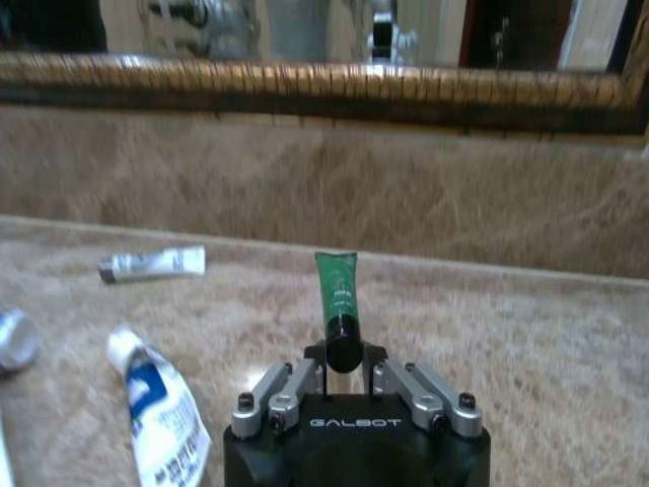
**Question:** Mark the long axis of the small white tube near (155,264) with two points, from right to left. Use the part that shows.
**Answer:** (204,258) and (99,272)

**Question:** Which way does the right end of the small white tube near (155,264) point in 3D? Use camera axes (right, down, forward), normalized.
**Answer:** x=0.95, y=-0.09, z=0.29

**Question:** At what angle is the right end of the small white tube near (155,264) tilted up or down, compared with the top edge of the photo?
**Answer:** Up by 7 degrees

